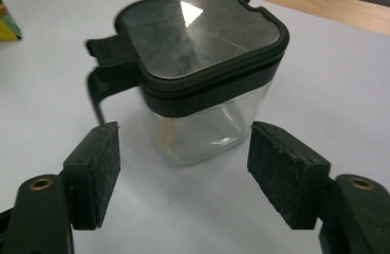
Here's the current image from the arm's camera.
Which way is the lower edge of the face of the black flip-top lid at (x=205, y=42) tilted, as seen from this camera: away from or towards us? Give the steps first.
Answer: Normal (right, down, forward): (0.00, -0.52, -0.85)
Result: towards us
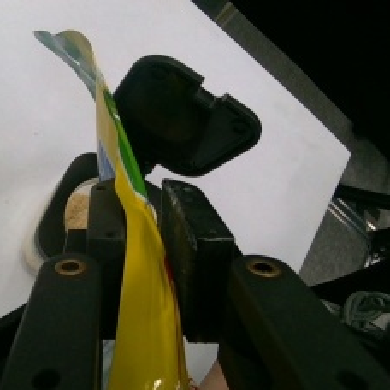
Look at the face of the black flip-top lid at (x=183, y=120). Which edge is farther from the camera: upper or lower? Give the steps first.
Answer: Normal (right, down, forward): (-0.24, 0.83, -0.51)
Result: the lower edge
